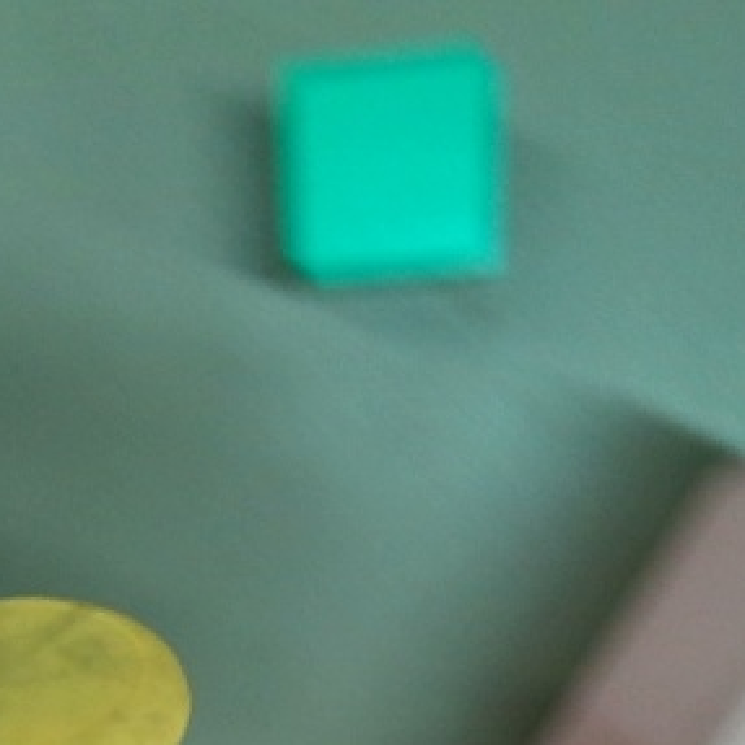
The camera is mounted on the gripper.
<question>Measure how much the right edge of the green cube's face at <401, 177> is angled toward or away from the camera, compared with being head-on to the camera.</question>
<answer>6° away from the camera</answer>
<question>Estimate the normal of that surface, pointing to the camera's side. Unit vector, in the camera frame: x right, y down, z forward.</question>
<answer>(0.09, 0.01, -1.00)</answer>
